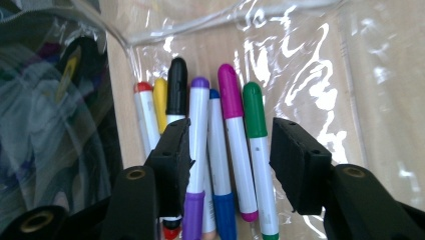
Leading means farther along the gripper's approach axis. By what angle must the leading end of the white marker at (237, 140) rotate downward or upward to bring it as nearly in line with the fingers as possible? Turn it 72° down.
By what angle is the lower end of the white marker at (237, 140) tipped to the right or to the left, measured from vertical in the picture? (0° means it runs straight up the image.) 8° right.
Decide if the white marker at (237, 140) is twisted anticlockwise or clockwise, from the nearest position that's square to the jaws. Anticlockwise.
